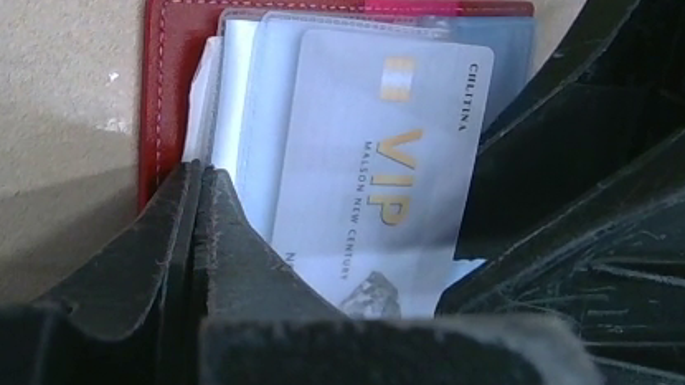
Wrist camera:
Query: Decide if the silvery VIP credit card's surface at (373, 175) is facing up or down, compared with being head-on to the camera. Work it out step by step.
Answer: Normal (right, down, forward): [0.42, 0.41, -0.81]
Result: Down
